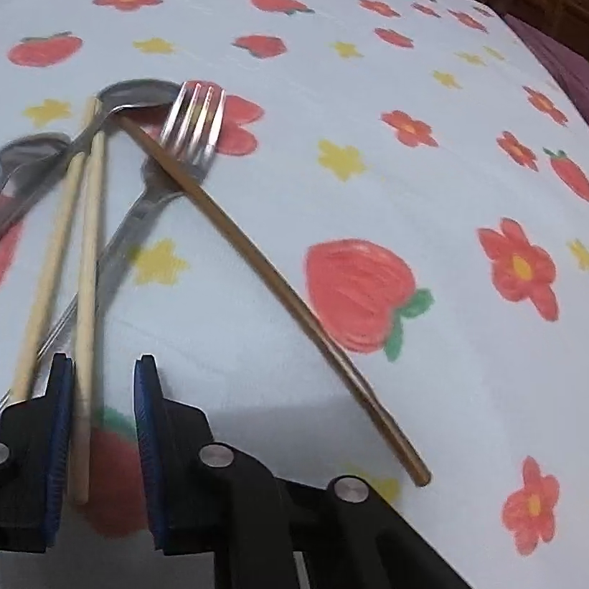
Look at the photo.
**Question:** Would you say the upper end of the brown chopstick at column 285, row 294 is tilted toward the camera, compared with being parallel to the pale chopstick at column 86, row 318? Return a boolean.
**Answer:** true

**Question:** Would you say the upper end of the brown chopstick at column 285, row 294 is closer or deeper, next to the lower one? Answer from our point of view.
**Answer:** deeper

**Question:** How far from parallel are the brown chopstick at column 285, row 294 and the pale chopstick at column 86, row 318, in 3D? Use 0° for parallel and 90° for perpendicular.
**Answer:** 29°

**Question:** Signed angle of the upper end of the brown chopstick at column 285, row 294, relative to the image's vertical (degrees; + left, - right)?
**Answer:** 40

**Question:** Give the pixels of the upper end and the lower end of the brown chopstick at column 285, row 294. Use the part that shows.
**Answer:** column 121, row 116 and column 427, row 484

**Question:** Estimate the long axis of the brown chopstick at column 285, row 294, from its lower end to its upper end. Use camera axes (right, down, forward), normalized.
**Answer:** [-0.64, -0.73, 0.24]

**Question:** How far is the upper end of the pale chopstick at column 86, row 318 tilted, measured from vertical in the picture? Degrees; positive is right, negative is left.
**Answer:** 3

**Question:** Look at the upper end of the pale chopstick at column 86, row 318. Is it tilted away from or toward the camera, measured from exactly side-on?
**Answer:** away from the camera

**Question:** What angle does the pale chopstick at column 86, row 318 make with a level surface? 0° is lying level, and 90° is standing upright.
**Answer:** 0°

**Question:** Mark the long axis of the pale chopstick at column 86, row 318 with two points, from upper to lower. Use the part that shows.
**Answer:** column 96, row 132 and column 78, row 504

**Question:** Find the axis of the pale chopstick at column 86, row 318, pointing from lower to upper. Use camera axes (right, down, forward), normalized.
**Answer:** [-0.22, -0.84, 0.49]

